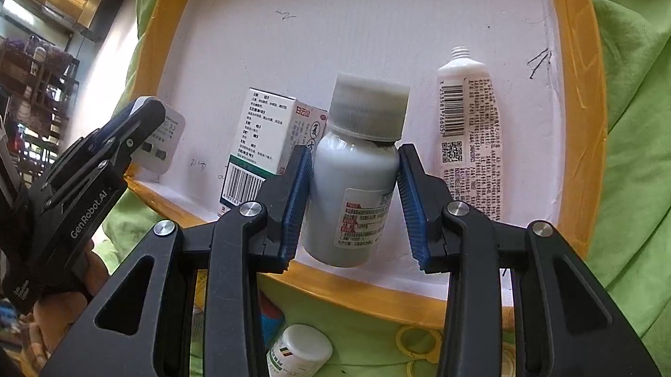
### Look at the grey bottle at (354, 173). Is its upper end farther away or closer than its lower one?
Closer

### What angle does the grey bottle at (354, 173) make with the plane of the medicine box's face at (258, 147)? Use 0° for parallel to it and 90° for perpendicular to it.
8 degrees

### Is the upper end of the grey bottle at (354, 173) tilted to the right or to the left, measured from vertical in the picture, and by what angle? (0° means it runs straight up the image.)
Right by 13 degrees

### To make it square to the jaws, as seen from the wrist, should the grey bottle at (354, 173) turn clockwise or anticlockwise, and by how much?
Turn it anticlockwise by 12 degrees

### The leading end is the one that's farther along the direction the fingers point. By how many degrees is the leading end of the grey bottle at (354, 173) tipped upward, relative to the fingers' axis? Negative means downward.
72

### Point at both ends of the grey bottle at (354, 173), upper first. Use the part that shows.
(374, 79) and (332, 266)

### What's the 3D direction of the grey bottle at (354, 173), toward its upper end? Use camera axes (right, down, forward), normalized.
(0.20, -0.93, -0.31)

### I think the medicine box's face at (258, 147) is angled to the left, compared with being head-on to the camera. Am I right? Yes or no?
Yes

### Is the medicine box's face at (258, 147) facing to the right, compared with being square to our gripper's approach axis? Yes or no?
No

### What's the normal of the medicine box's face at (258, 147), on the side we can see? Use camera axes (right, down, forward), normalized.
(-0.45, 0.05, -0.89)

